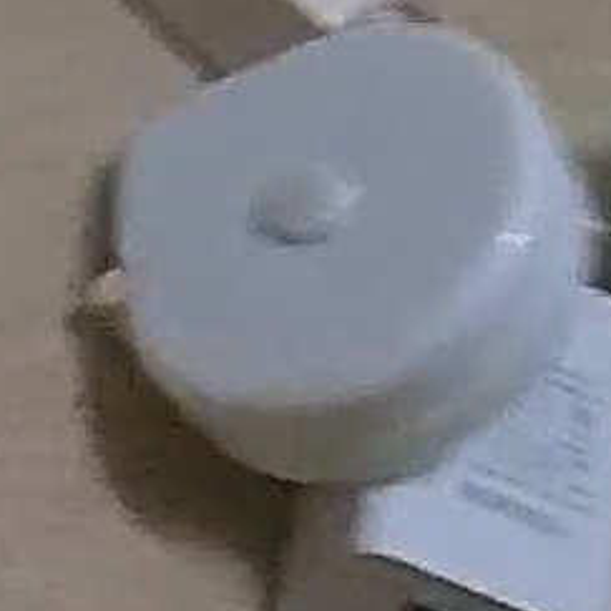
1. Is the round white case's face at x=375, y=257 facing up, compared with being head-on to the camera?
yes
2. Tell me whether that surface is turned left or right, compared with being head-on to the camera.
left
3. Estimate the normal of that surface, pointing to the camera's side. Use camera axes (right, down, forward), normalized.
(-0.43, -0.55, -0.71)
